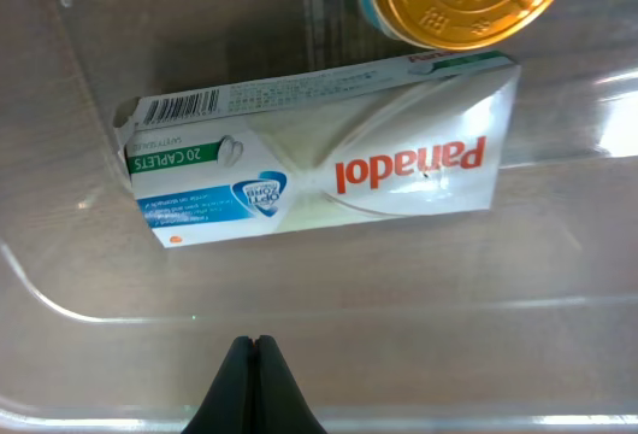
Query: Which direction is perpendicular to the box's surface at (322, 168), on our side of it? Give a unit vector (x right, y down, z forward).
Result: (0.11, 0.47, -0.88)
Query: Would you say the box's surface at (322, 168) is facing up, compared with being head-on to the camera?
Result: no
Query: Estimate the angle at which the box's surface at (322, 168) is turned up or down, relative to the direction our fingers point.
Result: 2° down
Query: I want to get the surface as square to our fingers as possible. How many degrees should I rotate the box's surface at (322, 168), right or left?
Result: turn it 1° right
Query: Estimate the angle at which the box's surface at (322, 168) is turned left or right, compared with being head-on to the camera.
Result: 7° right
